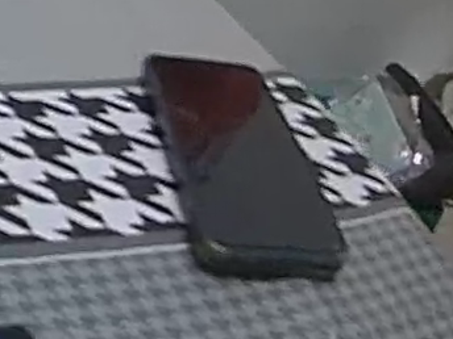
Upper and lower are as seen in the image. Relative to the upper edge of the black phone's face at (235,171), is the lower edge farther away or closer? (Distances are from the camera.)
closer

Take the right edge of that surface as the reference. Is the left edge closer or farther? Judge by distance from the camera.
closer

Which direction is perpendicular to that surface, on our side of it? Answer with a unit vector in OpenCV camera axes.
[0.29, -0.80, -0.53]

